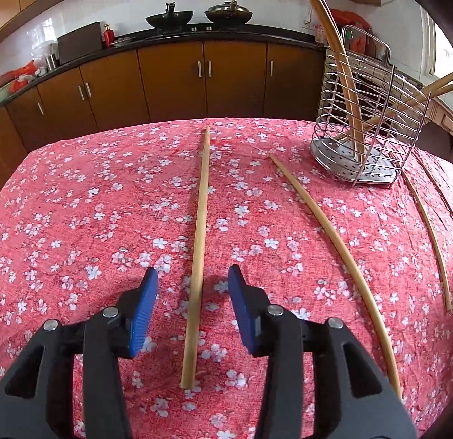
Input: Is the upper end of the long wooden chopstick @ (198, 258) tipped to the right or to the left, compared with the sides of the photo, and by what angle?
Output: right by 5 degrees
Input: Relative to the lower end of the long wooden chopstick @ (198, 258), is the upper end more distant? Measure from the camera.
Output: yes
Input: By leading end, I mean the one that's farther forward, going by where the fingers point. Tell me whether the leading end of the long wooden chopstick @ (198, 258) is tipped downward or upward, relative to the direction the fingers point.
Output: up
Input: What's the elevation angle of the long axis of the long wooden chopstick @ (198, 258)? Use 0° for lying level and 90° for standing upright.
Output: 0 degrees
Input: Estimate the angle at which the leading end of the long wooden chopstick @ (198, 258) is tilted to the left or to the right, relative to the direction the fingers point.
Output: right by 6 degrees
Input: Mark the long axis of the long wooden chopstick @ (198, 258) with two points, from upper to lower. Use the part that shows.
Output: (207, 126) and (186, 389)
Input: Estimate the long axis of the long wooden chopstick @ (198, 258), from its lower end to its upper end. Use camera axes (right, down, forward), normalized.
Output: x=-0.02, y=-0.78, z=0.62
